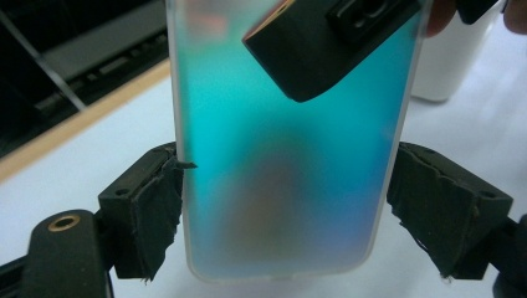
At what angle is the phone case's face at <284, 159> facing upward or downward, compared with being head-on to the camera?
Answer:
downward by 27 degrees
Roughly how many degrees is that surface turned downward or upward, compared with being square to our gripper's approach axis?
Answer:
downward by 6 degrees
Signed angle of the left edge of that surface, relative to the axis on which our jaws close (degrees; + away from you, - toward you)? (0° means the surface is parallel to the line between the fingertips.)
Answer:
-4
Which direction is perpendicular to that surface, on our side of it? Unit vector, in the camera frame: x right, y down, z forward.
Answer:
(0.07, 0.41, -0.91)
